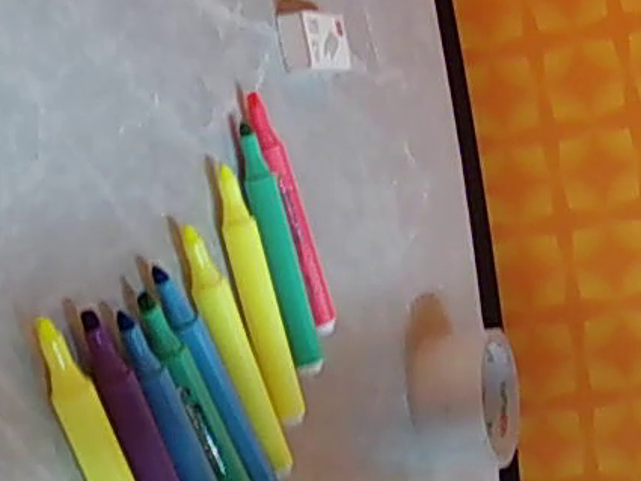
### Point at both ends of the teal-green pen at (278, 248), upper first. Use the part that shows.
(242, 124) and (312, 371)

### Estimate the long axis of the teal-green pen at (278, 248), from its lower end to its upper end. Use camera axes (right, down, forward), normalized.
(-0.27, -0.95, -0.13)

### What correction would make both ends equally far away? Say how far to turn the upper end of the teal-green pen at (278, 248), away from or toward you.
Turn it away from me by 7 degrees

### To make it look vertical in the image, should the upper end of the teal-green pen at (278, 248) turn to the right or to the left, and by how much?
Turn it right by 16 degrees

